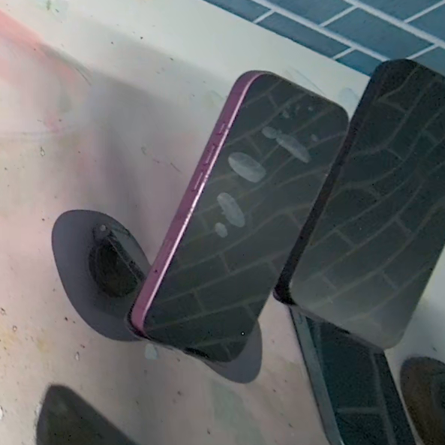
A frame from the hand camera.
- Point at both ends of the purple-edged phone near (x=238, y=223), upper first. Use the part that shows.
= (x=301, y=80) and (x=178, y=356)
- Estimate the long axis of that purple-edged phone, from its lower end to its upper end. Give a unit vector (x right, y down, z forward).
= (0.37, -0.93, 0.01)
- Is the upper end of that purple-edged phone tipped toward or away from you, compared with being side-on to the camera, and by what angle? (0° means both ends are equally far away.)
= Away by 1°.
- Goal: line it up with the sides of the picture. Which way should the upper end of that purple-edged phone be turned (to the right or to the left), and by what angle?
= Turn it left by 24°.
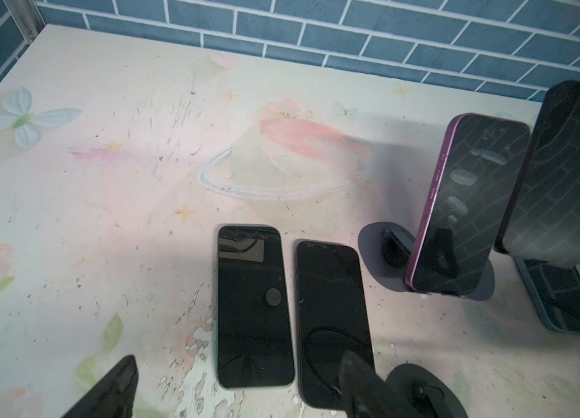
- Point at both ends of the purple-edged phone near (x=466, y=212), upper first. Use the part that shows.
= (x=498, y=112) and (x=439, y=299)
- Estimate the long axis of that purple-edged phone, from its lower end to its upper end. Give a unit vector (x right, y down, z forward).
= (0.17, -0.98, -0.09)
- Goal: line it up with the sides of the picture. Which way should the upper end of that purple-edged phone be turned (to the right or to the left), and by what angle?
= Turn it left by 18°.
